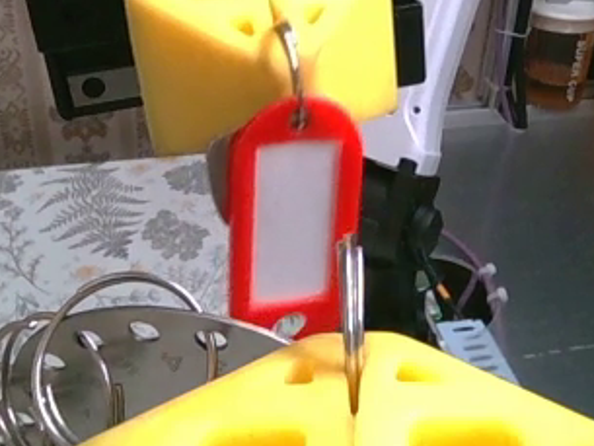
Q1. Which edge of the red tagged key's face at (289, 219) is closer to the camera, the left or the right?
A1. Left.

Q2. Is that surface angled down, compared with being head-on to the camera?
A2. Yes.

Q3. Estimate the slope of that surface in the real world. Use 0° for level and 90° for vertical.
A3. 79 deg.

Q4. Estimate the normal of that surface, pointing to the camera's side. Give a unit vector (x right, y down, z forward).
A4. x=0.20, y=0.48, z=-0.86

